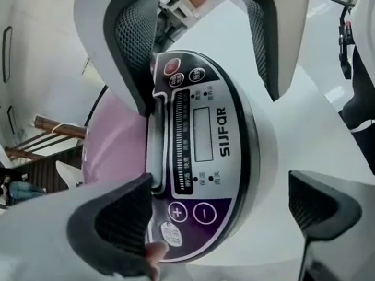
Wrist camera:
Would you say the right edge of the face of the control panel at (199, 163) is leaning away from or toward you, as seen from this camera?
toward me
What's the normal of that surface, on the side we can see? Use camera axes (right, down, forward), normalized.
x=-0.42, y=-0.11, z=-0.90
